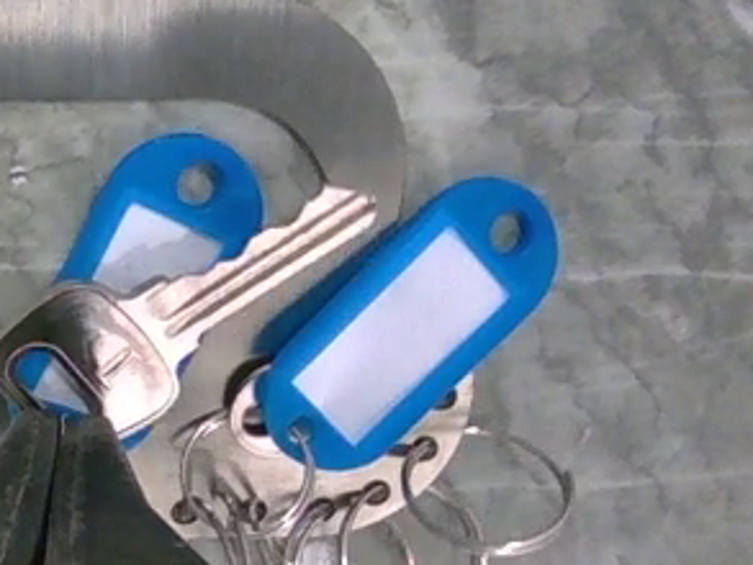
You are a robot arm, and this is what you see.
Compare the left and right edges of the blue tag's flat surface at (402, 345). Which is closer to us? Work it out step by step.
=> Normal (right, down, forward): x=0.28, y=0.26, z=-0.92
Result: the left edge
